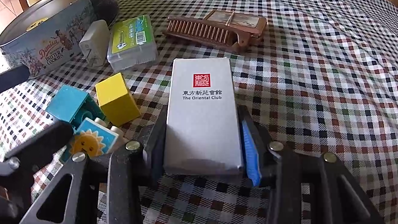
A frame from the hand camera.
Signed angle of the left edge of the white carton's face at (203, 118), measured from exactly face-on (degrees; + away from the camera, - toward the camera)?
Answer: 1
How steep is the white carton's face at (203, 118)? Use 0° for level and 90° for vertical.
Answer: 6°.
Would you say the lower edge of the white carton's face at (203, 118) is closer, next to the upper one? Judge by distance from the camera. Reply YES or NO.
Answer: YES
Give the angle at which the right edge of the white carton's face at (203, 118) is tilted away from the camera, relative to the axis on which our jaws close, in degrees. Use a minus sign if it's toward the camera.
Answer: -1
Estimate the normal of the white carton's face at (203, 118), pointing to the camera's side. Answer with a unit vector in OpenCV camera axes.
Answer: x=-0.04, y=-0.47, z=-0.88
